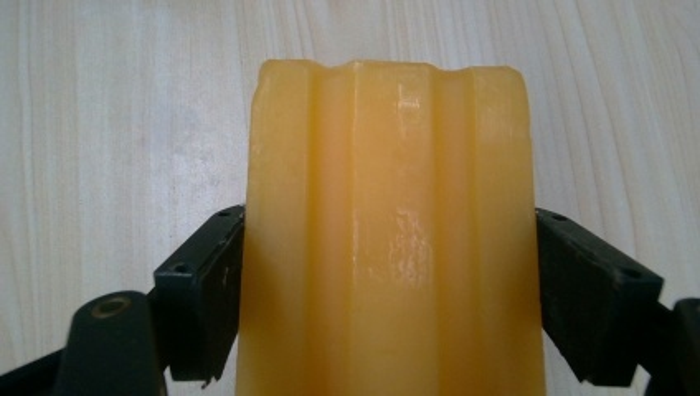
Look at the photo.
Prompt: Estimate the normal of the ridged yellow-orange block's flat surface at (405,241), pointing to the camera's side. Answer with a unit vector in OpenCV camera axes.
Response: [0.09, -0.06, -0.99]

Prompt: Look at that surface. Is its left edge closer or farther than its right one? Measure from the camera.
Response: Closer.

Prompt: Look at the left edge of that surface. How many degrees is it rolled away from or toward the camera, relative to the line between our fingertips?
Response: 5° toward.

